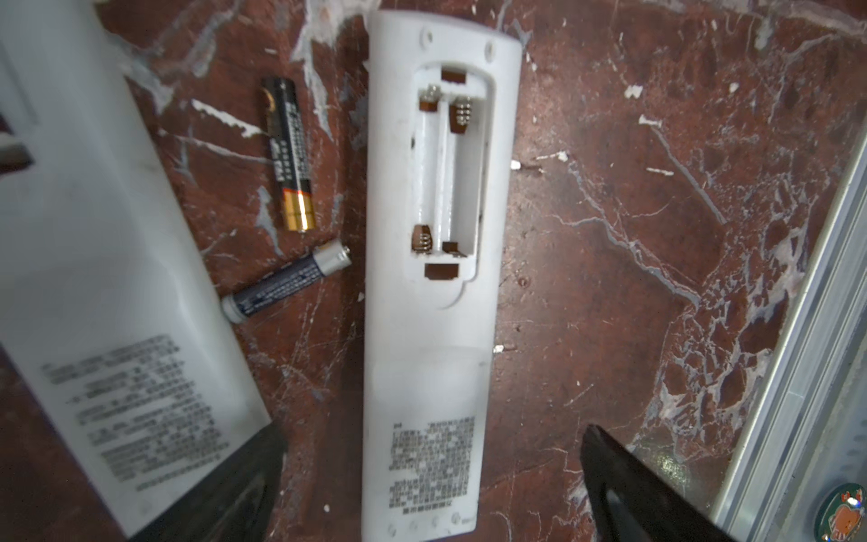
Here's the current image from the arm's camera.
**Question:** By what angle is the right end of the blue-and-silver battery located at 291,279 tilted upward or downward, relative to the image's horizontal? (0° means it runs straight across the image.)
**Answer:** 28 deg upward

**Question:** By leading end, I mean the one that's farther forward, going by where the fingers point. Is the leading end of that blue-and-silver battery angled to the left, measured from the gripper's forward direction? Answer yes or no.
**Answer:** no

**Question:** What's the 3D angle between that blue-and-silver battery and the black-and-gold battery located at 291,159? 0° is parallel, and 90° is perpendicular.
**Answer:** 69 deg

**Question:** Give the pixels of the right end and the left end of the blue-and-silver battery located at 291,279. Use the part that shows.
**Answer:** 347,249 and 226,314

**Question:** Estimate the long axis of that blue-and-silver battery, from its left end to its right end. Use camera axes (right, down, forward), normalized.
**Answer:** x=0.88, y=-0.47, z=0.13

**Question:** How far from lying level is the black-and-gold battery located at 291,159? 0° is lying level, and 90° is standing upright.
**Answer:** 0 deg

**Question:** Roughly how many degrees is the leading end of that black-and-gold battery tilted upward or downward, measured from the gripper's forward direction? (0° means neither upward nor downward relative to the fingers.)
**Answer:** 75 deg upward

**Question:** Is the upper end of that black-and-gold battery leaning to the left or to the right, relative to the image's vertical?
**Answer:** to the left

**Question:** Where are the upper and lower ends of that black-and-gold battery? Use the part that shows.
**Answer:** 278,77 and 302,231

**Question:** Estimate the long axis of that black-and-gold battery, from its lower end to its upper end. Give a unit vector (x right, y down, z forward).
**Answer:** x=-0.08, y=-0.97, z=-0.21

